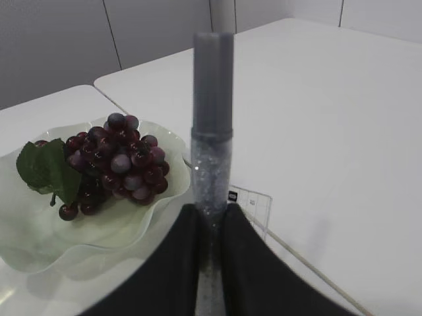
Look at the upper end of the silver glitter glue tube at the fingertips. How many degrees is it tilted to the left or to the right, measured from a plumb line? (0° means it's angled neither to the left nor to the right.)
8° to the right
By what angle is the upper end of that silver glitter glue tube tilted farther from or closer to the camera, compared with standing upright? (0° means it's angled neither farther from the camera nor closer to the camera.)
16° farther from the camera
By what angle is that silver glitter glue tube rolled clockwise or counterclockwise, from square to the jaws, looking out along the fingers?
0°
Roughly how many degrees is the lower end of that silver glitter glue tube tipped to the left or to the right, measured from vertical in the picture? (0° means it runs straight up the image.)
1° to the left
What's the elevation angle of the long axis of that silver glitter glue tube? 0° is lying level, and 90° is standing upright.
72°
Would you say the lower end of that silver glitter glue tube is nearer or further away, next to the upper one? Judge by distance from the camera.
further away
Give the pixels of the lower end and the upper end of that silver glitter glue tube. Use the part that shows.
210,315 and 213,33
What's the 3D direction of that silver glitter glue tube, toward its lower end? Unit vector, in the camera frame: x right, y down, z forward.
[-0.01, 0.94, 0.35]
